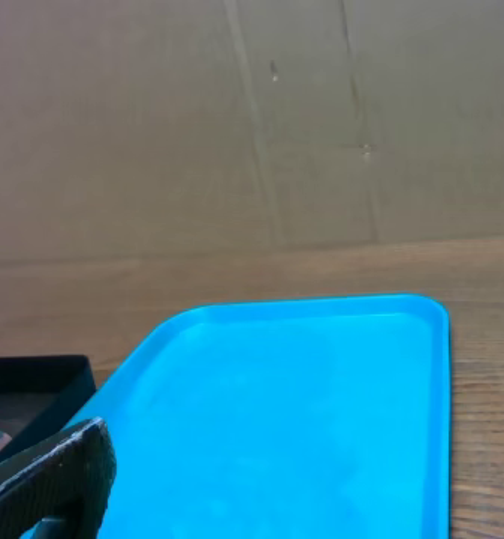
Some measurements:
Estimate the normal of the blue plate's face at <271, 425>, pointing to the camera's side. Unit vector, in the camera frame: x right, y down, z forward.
[-0.25, -0.89, -0.38]
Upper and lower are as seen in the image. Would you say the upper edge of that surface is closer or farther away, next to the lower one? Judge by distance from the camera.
farther away
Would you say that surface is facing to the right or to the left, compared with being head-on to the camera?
left
